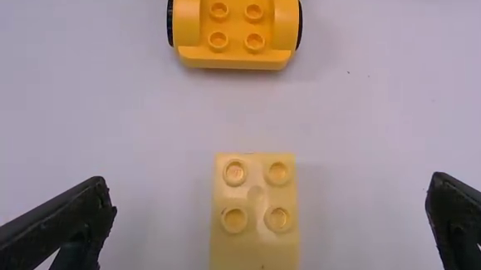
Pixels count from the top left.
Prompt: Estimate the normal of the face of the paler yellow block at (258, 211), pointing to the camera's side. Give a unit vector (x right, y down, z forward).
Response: x=0.08, y=-0.19, z=-0.98

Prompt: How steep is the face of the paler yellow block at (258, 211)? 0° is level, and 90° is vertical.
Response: 3 deg

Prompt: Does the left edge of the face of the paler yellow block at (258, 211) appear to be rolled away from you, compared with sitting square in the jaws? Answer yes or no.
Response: no

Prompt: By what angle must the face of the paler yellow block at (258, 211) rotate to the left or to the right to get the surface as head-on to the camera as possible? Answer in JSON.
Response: {"turn": "left", "degrees": 7}

